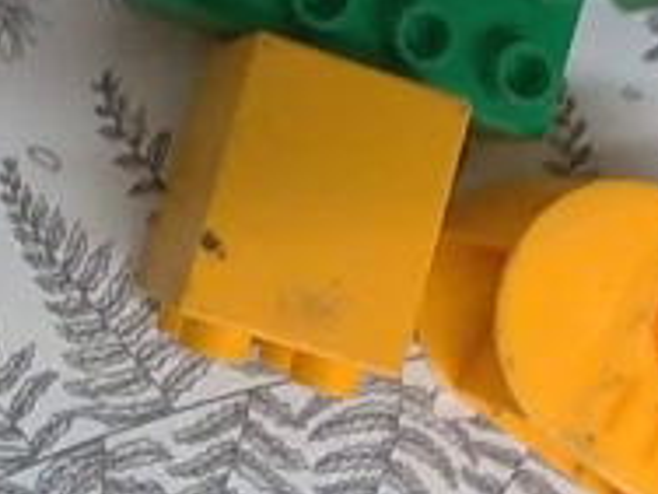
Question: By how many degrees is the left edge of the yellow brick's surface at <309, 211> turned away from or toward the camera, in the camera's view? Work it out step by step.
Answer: Normal (right, down, forward): x=0.30, y=0.07, z=-0.95
Result: 17° toward.

